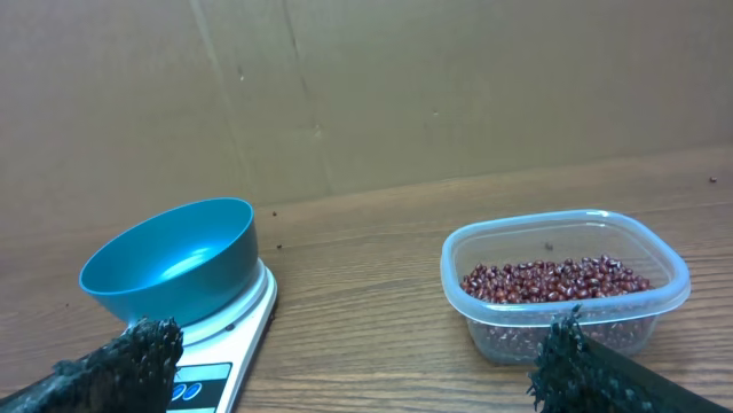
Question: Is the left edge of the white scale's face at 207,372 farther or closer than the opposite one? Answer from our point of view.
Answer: Farther

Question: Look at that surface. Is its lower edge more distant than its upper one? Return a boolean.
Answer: False

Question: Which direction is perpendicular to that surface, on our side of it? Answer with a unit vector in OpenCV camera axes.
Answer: [-0.18, -0.84, -0.51]

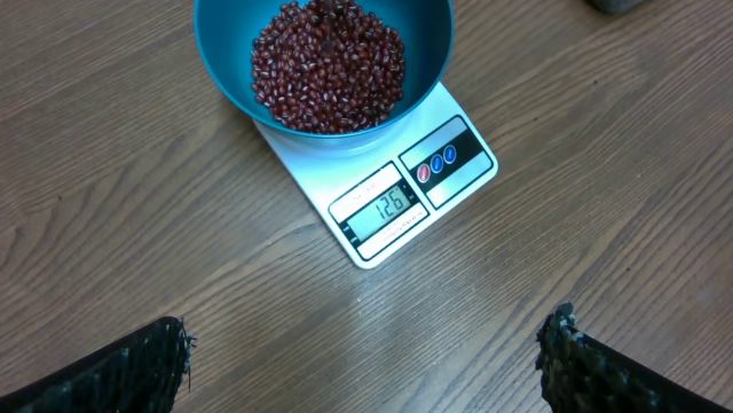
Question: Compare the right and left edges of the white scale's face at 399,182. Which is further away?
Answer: Right

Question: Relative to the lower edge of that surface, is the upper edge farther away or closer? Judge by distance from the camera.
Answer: Farther away

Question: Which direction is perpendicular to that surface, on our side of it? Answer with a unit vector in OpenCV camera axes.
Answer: [0.13, -0.09, -0.99]

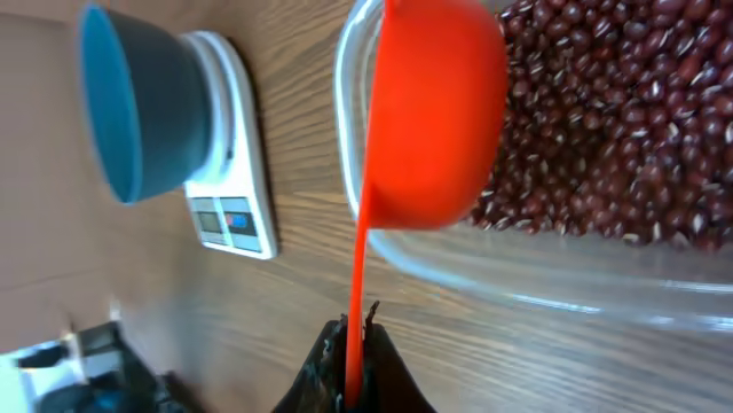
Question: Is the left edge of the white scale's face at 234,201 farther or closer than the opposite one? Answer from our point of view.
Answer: Farther

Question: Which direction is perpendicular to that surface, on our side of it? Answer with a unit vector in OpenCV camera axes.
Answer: [-0.67, 0.26, -0.70]

